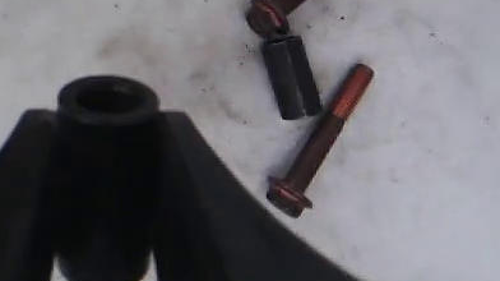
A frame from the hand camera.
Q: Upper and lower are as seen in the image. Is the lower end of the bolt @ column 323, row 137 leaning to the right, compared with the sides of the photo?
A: no
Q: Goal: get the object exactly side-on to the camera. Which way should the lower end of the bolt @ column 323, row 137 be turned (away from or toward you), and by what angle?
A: turn it away from me by 11°
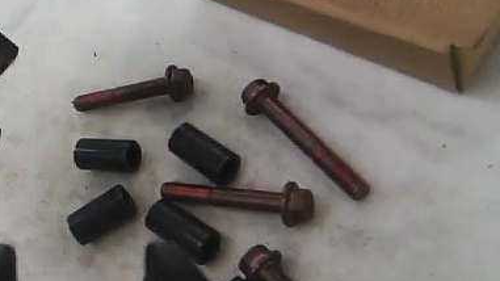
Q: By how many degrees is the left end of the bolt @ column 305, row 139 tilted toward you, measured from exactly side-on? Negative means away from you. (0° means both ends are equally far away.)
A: -22
